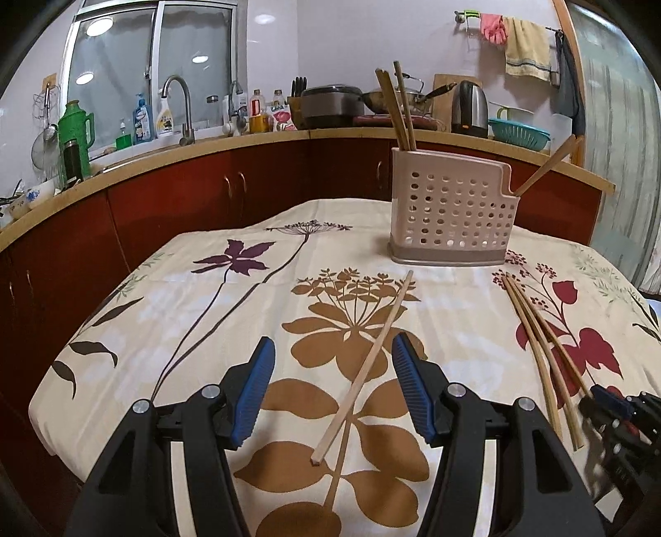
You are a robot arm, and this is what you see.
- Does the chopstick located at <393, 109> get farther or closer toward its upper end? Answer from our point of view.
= closer
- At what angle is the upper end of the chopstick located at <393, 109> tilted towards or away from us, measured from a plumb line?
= 19 deg towards
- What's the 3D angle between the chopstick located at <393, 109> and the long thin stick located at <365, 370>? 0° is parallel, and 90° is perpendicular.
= 68 deg
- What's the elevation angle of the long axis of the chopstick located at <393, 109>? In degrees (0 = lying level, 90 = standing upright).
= 66 deg
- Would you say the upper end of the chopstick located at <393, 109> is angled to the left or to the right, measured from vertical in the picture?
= left
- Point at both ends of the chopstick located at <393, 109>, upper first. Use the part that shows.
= <379, 68> and <405, 151>
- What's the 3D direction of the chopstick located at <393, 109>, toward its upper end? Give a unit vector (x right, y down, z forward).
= x=-0.36, y=-0.65, z=-0.68
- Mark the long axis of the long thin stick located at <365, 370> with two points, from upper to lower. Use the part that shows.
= <411, 270> and <311, 464>
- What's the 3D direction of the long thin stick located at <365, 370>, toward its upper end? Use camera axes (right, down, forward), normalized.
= x=0.45, y=-0.47, z=0.76
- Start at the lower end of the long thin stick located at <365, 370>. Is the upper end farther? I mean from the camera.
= yes
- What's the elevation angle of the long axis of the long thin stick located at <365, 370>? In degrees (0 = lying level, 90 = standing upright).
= 0 deg
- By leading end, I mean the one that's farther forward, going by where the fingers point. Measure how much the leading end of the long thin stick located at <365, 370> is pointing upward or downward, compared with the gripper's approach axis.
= 19 deg up
